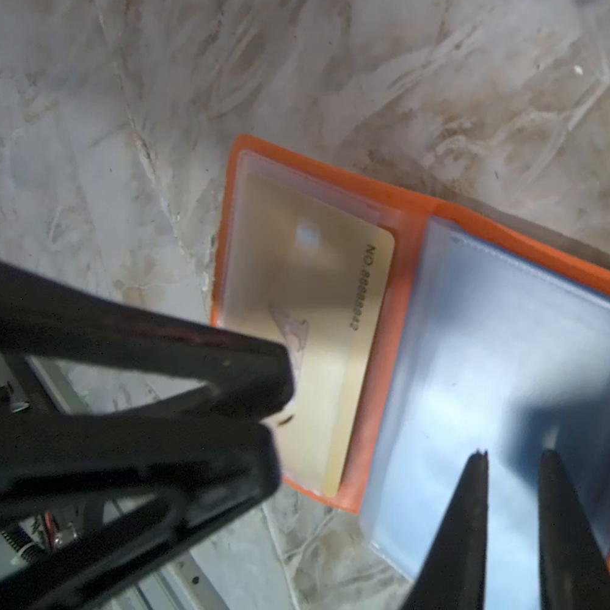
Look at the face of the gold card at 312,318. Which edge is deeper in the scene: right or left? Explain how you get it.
Normal (right, down, forward): (-0.70, 0.27, -0.66)
Result: left
